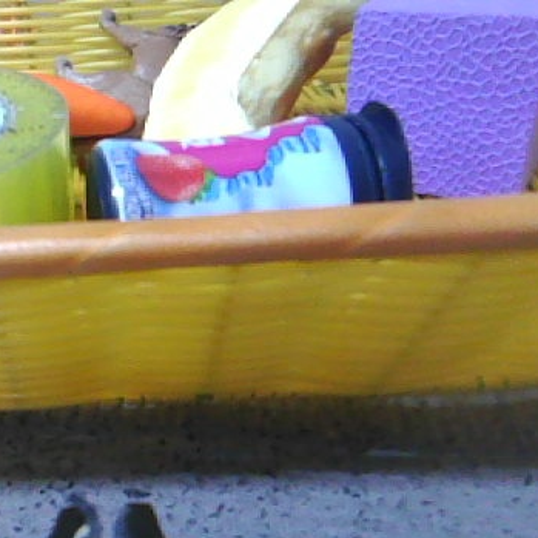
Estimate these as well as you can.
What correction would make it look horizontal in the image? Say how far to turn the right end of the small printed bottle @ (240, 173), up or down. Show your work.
Ends: right (411, 150); left (86, 193)
Result: turn it 7 degrees down
